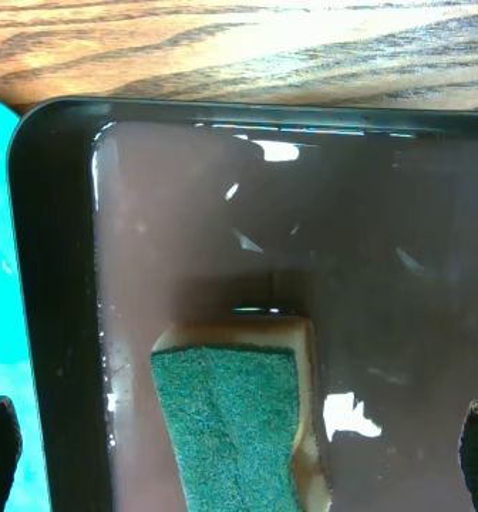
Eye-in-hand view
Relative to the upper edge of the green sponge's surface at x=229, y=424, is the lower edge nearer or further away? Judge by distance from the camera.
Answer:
further away
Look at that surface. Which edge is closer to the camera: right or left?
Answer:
the right edge
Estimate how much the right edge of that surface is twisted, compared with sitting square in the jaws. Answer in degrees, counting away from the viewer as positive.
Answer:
-11
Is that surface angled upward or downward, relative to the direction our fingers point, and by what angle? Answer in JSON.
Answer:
{"direction": "up", "degrees": 7}
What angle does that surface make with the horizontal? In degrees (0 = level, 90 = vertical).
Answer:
2 degrees
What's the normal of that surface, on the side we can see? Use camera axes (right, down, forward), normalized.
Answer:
(-0.19, 0.30, -0.93)
